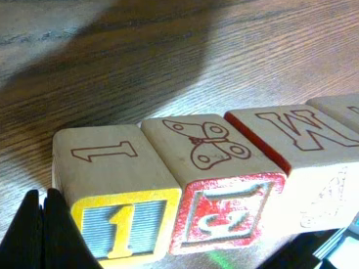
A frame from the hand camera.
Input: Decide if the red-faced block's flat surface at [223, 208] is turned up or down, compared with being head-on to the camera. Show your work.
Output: Normal (right, down, forward): x=0.46, y=0.54, z=-0.71
Result: down
